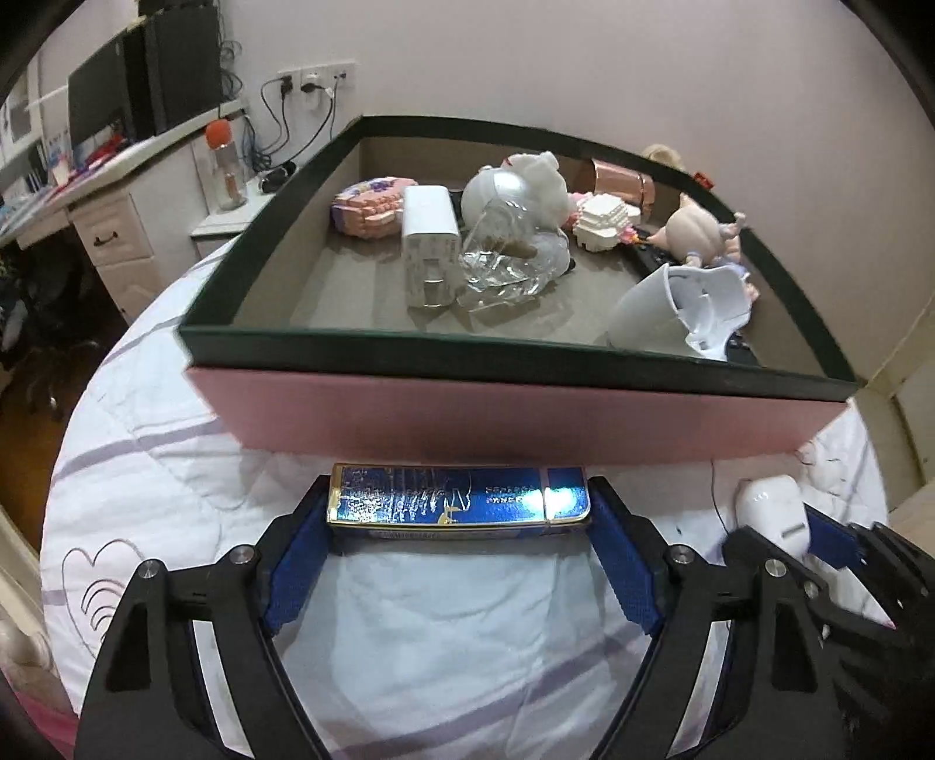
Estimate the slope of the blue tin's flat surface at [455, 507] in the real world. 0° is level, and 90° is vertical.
4 deg

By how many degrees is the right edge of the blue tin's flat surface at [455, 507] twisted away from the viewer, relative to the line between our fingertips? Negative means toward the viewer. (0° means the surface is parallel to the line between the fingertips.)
2

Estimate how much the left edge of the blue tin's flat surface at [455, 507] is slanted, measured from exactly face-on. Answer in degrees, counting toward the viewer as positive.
2

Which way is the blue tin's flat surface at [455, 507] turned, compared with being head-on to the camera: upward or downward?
up

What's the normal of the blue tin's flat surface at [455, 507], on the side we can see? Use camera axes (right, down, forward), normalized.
(0.06, -0.61, -0.79)

